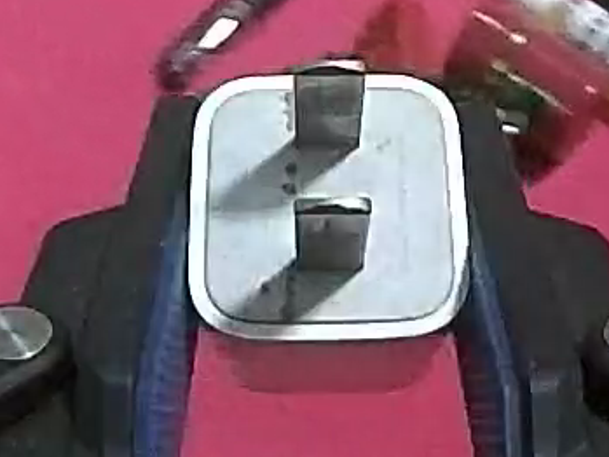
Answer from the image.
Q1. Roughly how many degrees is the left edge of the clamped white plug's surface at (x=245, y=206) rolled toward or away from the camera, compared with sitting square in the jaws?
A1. away by 1 degree

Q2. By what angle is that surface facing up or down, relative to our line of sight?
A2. up by 27 degrees

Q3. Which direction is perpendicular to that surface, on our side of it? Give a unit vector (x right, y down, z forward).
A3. (-0.01, -0.44, -0.90)

